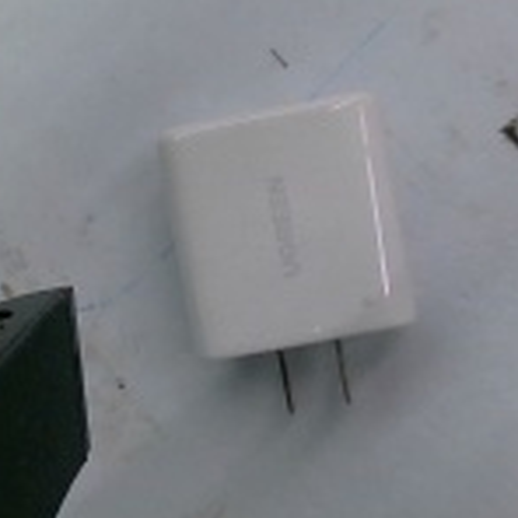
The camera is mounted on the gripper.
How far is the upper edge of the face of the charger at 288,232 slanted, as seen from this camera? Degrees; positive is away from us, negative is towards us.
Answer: 4
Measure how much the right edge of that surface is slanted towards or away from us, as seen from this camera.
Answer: towards us by 4°
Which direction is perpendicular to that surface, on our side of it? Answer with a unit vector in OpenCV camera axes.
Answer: x=-0.10, y=-0.04, z=-0.99
